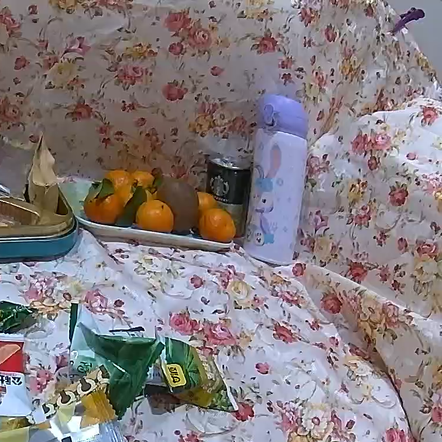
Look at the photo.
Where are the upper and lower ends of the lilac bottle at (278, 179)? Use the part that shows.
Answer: (280, 94) and (269, 264)
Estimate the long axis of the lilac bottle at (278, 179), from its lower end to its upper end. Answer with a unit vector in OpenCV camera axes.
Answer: x=0.13, y=-0.98, z=-0.14
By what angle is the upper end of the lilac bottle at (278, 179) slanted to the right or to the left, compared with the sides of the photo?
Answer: Right by 4°.
